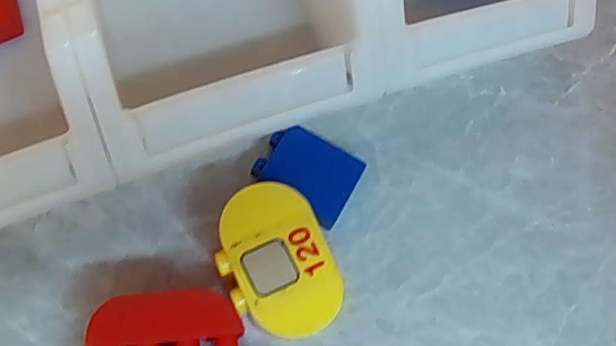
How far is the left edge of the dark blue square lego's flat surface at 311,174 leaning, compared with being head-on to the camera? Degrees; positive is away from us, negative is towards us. -7
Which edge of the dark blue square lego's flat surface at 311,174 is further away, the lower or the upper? Upper
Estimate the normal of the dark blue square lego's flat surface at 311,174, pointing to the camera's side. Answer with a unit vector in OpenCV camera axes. (0.11, -0.31, -0.95)
